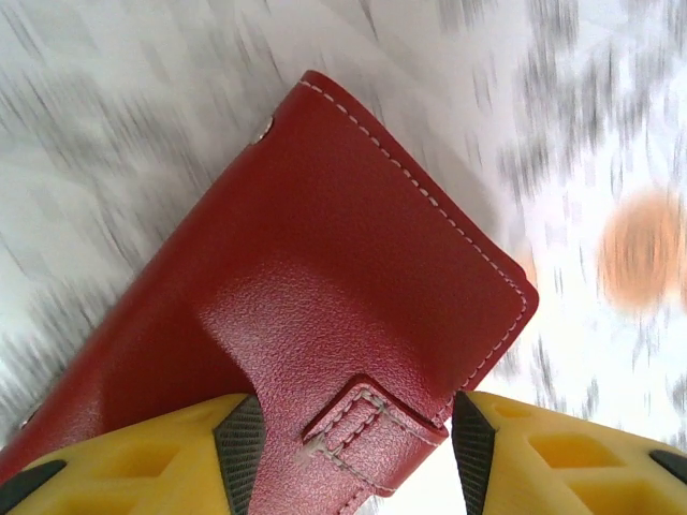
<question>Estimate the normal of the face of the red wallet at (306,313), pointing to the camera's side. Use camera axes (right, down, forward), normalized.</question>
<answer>(0.21, 0.17, -0.96)</answer>
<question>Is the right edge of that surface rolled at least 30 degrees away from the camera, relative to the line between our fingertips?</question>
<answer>no</answer>
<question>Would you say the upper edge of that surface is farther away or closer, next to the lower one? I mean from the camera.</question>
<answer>closer</answer>
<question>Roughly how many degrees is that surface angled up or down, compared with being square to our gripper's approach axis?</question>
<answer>up by 15 degrees</answer>
